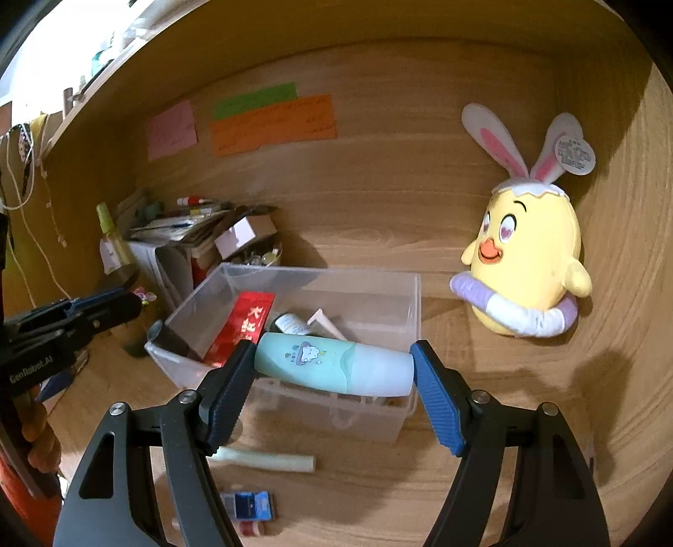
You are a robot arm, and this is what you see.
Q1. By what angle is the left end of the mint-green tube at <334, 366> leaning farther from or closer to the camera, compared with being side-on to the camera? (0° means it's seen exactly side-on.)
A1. 7 degrees farther from the camera

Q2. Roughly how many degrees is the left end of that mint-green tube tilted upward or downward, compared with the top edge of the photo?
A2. 11 degrees upward

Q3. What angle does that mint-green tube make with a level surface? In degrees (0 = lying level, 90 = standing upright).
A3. 8 degrees

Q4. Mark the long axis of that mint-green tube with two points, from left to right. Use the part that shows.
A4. <256, 348> and <413, 379>

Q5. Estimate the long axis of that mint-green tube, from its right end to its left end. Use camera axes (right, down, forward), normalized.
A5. (-0.97, -0.14, 0.17)

